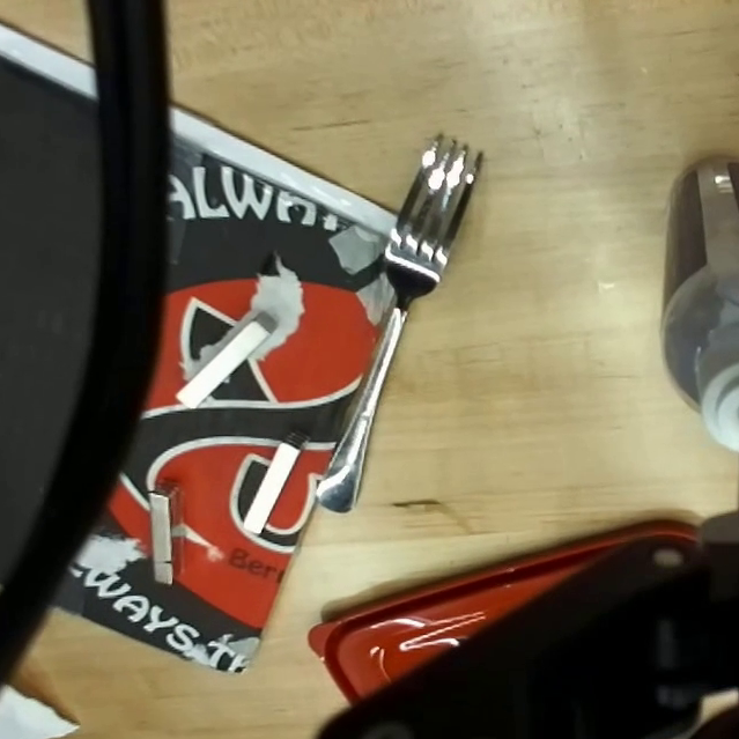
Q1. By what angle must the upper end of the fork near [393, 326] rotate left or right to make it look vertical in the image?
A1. turn it 18 degrees left

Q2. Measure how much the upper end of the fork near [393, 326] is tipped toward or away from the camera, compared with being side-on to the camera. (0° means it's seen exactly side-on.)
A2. 31 degrees toward

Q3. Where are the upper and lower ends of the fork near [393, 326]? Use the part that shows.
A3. [455, 140] and [332, 511]

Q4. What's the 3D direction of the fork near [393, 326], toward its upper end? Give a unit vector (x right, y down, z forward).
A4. (0.26, -0.81, -0.53)

